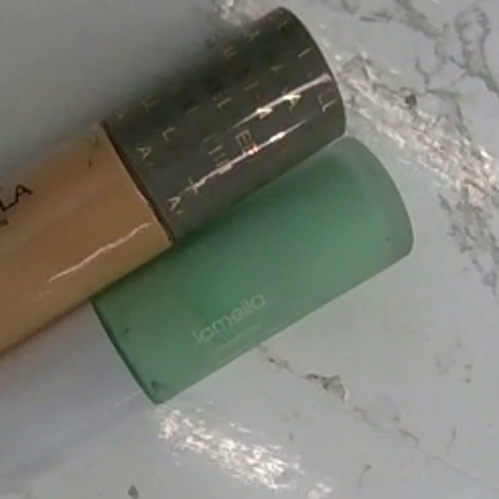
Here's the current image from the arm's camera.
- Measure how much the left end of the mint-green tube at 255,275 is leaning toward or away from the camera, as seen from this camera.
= toward by 5°
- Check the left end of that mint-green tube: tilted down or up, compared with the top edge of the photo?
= down
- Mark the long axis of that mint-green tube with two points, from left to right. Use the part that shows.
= 121,358 and 396,187
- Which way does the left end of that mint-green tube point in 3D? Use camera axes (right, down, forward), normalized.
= (-0.85, 0.52, -0.10)
